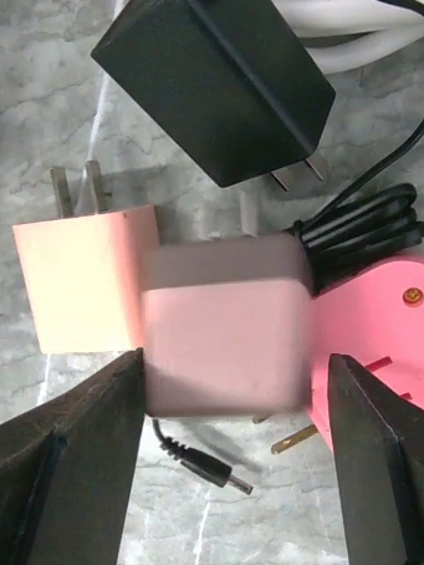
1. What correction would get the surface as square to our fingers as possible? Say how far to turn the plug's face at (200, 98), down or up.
Turn it 7° up.
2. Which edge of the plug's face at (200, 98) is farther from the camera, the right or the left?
The left edge.
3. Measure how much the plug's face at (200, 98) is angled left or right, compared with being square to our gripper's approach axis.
17° left.
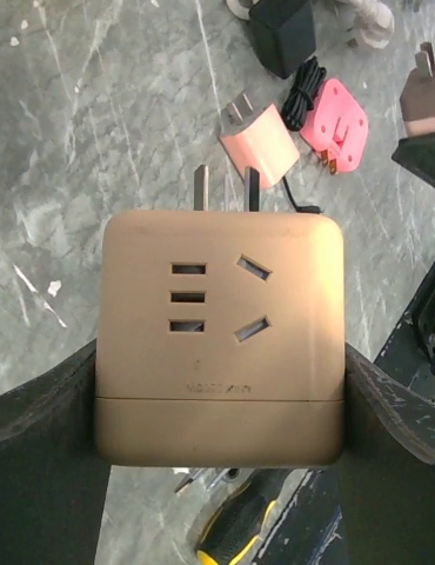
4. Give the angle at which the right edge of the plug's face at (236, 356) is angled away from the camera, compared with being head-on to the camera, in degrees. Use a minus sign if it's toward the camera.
-1
